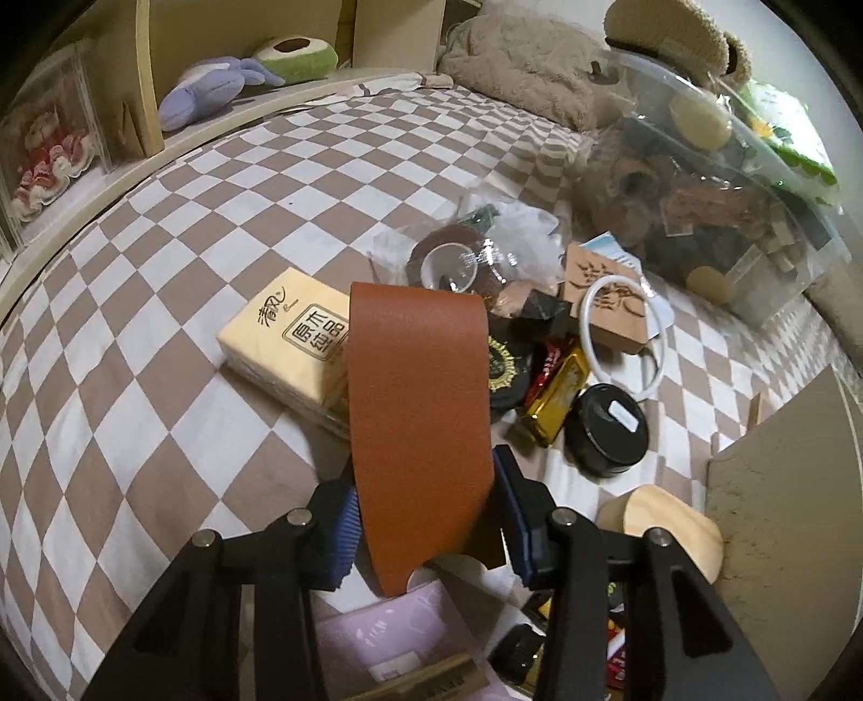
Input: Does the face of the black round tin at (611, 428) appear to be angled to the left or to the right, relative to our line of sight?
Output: Right.
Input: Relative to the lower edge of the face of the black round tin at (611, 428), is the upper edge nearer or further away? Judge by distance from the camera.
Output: Further away.
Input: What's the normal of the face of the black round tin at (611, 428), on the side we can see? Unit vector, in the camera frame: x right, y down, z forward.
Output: (0.15, -0.59, -0.79)
